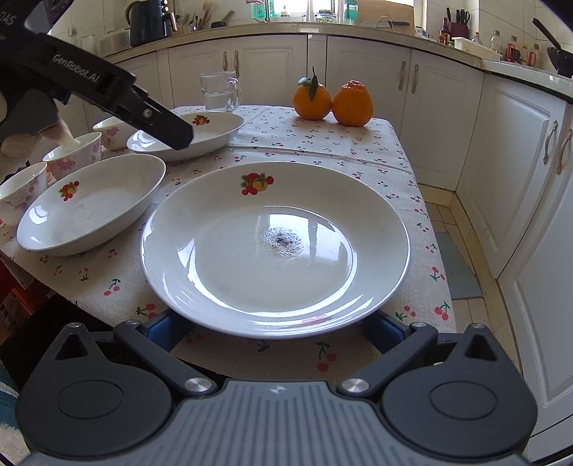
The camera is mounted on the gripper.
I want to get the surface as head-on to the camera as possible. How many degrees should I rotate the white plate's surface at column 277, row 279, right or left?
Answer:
Turn it right by 3°.
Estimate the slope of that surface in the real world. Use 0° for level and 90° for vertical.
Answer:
6°.
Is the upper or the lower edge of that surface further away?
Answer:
Upper.
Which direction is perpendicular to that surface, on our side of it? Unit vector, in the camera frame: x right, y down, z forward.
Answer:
[-0.01, -0.84, -0.54]
